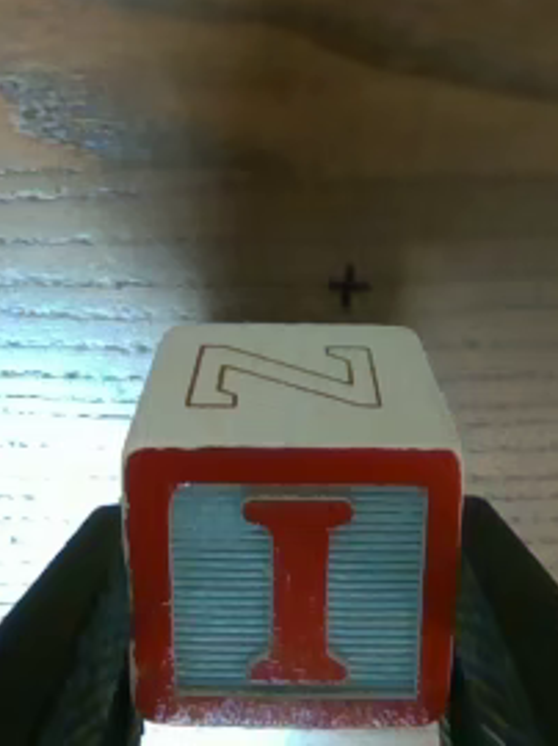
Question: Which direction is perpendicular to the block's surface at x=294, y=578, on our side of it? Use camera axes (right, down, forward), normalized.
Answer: x=0.00, y=0.34, z=-0.94

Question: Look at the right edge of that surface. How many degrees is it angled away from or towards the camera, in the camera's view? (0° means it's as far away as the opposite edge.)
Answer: 1 deg away from the camera

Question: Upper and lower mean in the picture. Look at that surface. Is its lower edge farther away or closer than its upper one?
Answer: Farther away

